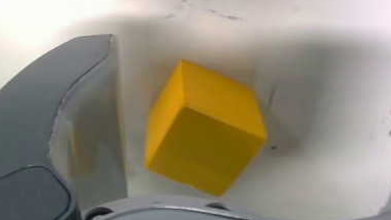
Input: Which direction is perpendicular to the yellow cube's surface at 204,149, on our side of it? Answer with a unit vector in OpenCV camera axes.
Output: x=0.00, y=0.55, z=-0.83
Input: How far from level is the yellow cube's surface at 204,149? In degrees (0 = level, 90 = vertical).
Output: 4 deg
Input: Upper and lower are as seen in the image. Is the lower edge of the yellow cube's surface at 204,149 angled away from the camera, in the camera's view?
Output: yes
